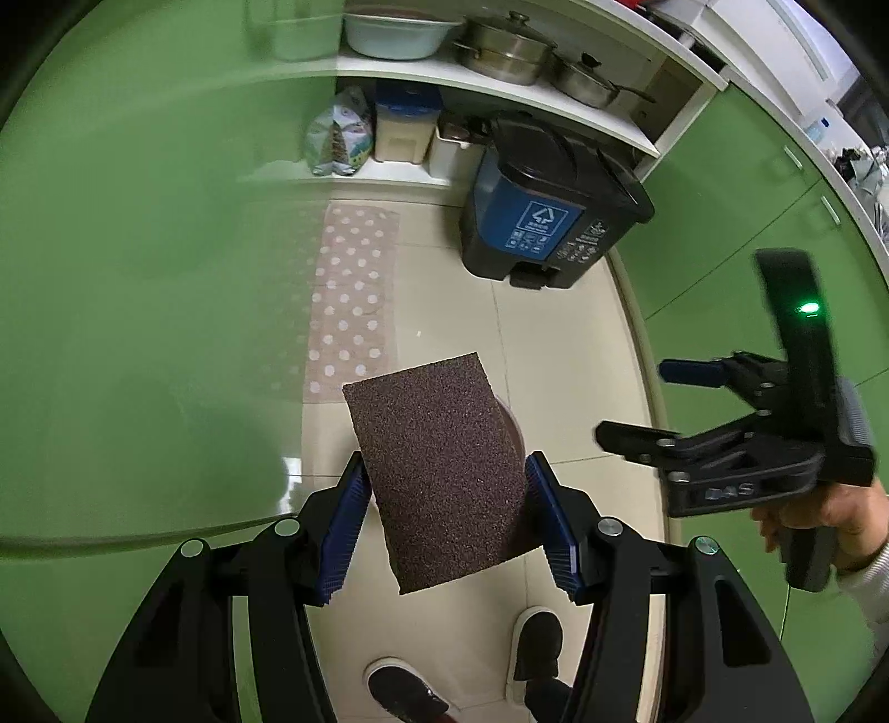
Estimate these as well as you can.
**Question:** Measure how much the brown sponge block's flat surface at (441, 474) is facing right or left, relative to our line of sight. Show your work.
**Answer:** Normal (right, down, forward): (0.10, -0.47, -0.88)
Result: right by 5°

